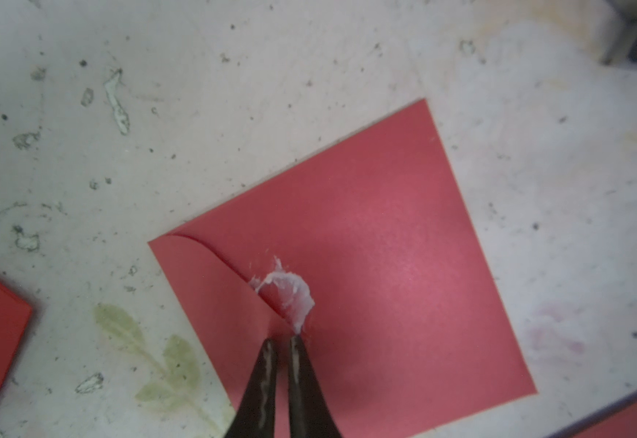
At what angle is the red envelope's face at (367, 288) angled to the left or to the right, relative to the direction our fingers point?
4 deg to the left
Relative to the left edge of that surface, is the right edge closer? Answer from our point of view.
Nope
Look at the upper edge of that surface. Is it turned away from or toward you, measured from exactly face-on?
Toward me
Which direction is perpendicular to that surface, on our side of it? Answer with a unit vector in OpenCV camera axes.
[0.07, 0.14, -0.99]
